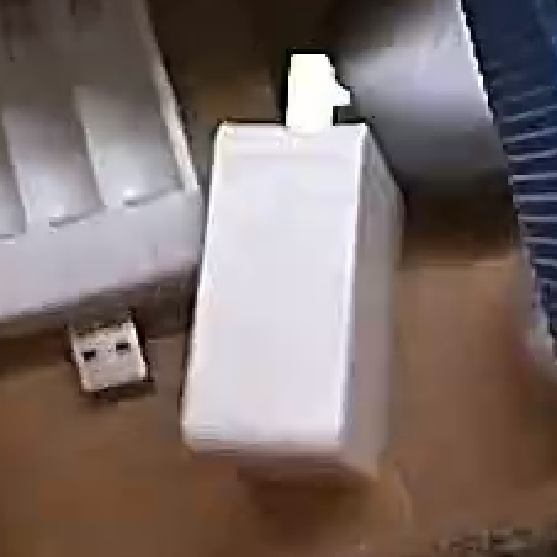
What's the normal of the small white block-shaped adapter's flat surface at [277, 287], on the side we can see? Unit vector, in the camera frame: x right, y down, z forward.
[-0.04, -0.25, -0.97]

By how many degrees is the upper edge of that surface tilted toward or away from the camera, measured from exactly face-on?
Away from the camera by 14 degrees.

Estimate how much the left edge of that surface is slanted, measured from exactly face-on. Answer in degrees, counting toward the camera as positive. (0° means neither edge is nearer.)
-3

